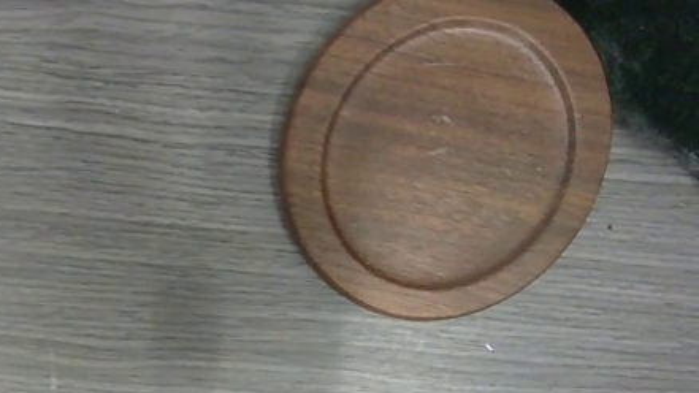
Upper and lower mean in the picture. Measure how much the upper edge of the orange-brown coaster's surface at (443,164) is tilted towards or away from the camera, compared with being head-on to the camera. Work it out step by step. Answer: Normal (right, down, forward): x=0.24, y=0.07, z=-0.97
Result: towards by 2 degrees
